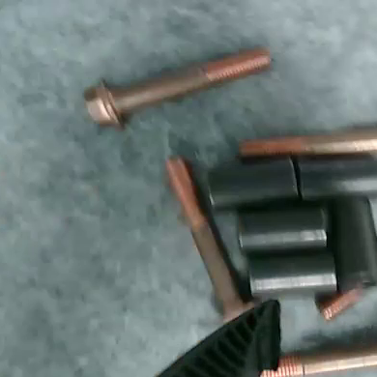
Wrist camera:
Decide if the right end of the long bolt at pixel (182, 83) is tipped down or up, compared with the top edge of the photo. up
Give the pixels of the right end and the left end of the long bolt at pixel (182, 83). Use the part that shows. (269, 56) and (88, 112)
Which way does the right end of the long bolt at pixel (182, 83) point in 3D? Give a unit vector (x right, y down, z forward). [0.93, -0.36, -0.04]
